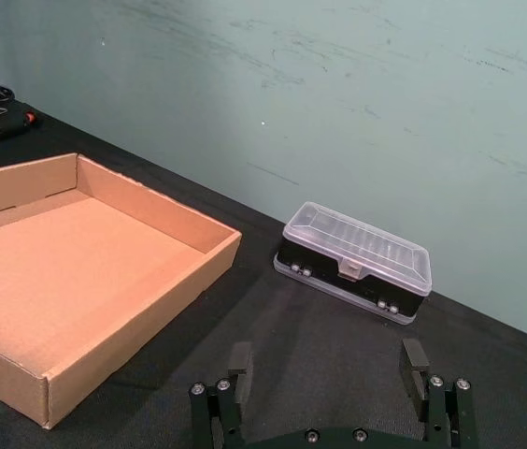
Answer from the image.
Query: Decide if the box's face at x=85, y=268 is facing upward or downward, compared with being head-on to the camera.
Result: up
